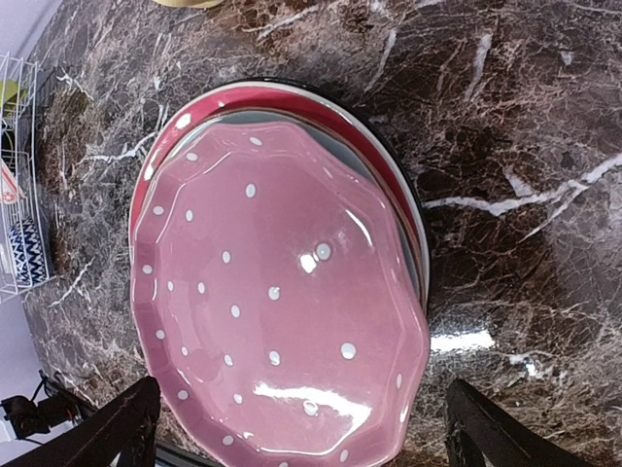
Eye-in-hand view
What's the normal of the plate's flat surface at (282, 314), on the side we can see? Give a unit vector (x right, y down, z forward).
x=-0.55, y=0.07, z=-0.84
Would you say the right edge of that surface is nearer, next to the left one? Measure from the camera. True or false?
true
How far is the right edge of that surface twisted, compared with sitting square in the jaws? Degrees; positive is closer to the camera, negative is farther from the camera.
34
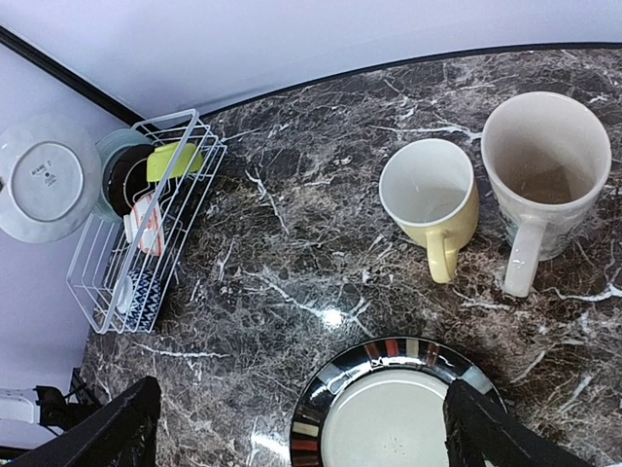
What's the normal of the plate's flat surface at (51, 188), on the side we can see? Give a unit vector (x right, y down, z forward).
x=0.82, y=0.18, z=-0.54
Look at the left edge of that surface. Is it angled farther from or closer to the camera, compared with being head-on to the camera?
closer to the camera
